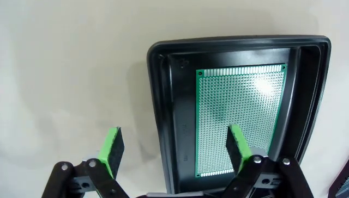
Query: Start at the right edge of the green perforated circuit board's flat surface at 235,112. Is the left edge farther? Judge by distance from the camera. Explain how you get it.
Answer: Normal (right, down, forward): (0.07, 0.46, -0.89)
Result: No
